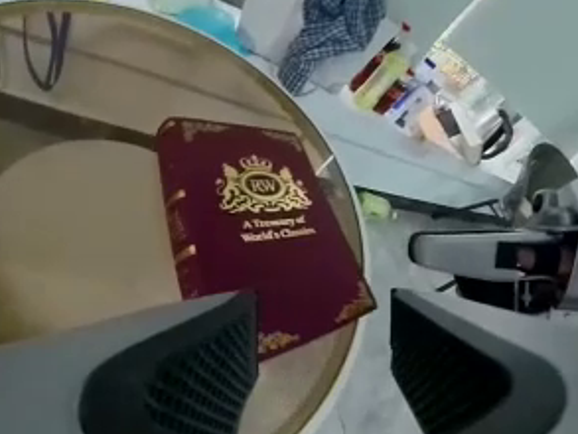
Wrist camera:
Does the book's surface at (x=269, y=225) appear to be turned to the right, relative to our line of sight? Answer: yes
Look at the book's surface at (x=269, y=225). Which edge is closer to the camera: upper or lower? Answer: the lower edge
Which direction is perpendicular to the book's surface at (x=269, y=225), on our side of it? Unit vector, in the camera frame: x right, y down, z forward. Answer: x=0.46, y=-0.49, z=-0.74
